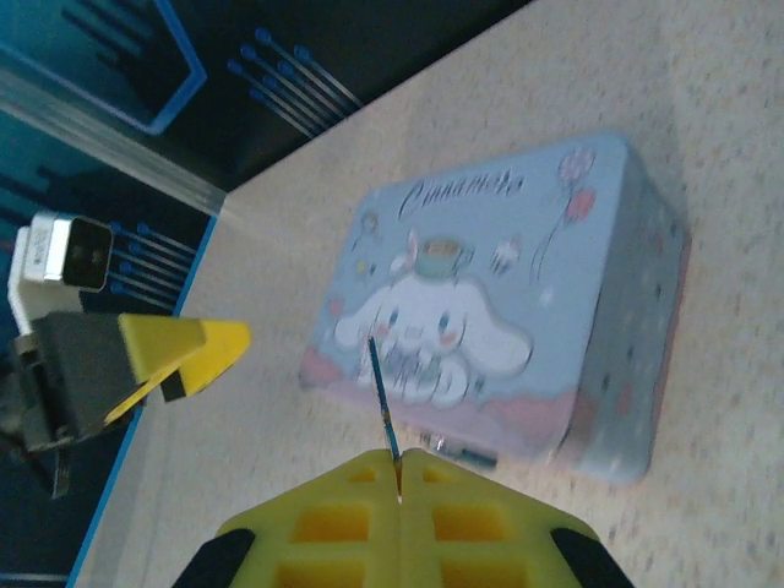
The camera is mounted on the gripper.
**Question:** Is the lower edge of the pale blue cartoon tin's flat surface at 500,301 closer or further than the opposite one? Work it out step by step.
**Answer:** Normal (right, down, forward): [-0.72, -0.37, -0.59]
Result: Closer.

